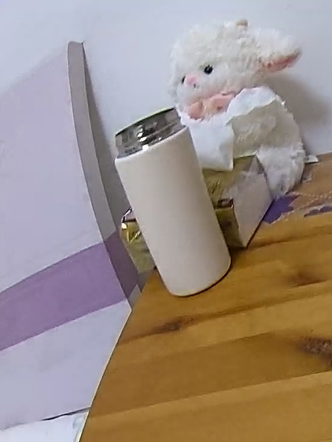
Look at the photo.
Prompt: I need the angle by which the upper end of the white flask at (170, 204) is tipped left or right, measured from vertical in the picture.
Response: 20 degrees left.

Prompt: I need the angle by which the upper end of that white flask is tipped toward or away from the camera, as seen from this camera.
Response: 18 degrees toward.

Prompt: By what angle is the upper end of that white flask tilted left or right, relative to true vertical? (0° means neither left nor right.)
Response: 0 degrees.

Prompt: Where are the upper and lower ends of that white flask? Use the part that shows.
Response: (142, 118) and (204, 289)

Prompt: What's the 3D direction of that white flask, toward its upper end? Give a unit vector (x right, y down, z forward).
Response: (-0.40, -0.86, -0.33)

